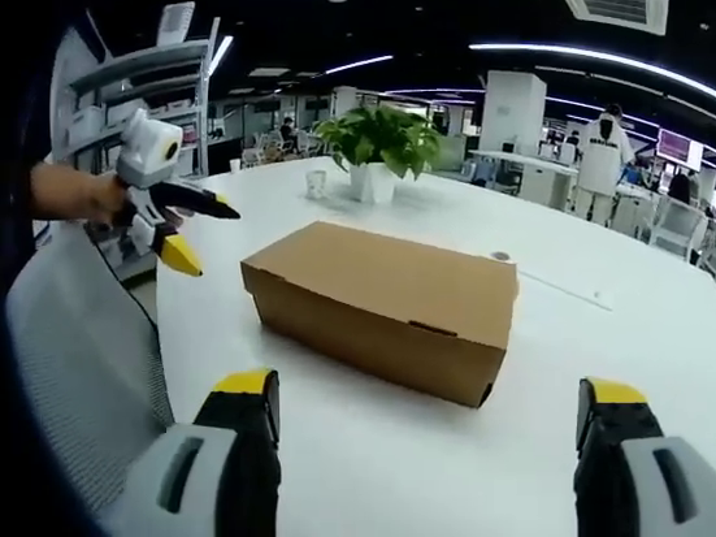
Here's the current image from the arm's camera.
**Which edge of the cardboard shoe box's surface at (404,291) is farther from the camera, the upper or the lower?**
Upper.

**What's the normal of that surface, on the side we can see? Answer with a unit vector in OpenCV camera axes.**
x=-0.03, y=-0.87, z=-0.49

